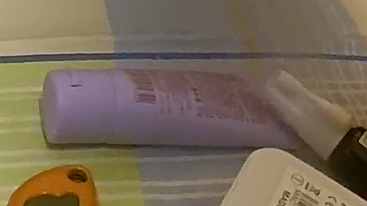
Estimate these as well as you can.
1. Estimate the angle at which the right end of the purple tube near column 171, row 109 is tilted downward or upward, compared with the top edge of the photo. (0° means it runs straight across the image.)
Down by 3 deg
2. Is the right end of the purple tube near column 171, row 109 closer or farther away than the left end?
Farther away
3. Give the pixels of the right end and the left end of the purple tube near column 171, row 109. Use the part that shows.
column 300, row 118 and column 41, row 105
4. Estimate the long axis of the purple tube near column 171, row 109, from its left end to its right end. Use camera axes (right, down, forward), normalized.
[0.89, 0.04, 0.45]
